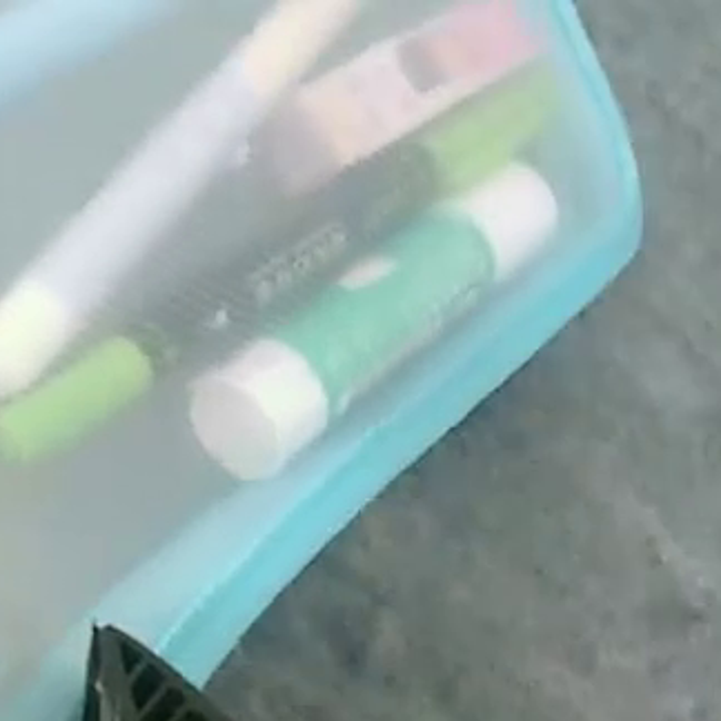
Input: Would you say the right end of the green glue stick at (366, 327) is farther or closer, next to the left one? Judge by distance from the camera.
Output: farther
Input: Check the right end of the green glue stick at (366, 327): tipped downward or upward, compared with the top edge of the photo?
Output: up
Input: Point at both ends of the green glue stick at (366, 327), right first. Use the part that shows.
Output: (547, 184) and (207, 453)
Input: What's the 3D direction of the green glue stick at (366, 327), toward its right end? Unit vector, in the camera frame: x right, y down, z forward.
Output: x=0.64, y=-0.52, z=0.58
